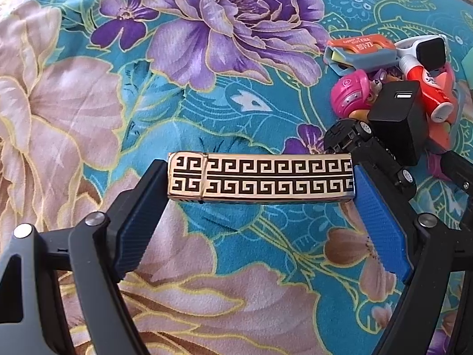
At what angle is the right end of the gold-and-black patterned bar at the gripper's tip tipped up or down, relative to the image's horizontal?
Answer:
Down by 1 deg
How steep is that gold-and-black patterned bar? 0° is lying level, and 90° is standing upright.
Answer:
5 deg
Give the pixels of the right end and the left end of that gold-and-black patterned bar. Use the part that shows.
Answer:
x=354, y=178 and x=167, y=174
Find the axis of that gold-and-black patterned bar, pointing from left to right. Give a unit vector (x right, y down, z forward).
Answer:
[1.00, 0.03, -0.03]
